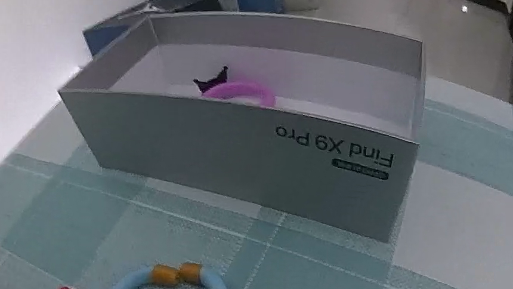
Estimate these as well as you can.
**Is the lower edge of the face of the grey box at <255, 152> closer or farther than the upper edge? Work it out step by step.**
Normal (right, down, forward): (-0.38, 0.63, -0.68)
Result: farther

